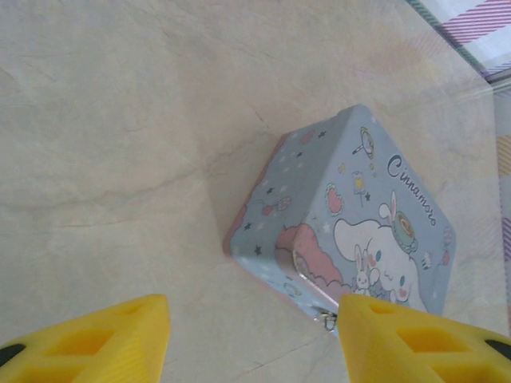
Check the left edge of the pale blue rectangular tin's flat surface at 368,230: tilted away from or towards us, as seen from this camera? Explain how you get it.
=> Normal (right, down, forward): [0.60, -0.09, -0.80]
Result: Towards us.
